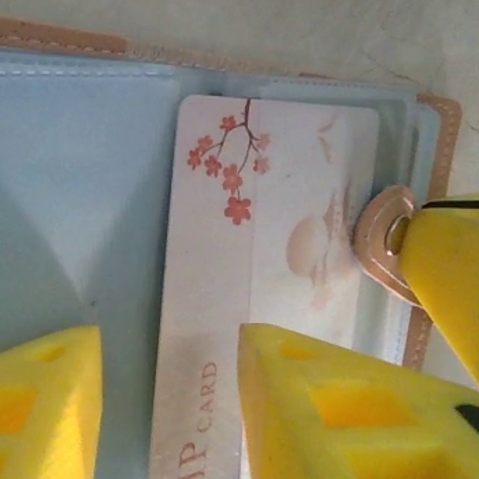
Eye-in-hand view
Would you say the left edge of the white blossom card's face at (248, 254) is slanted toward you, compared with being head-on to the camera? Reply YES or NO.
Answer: YES
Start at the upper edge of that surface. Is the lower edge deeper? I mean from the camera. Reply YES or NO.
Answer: YES
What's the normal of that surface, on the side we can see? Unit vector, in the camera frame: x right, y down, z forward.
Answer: (0.54, 0.29, -0.79)
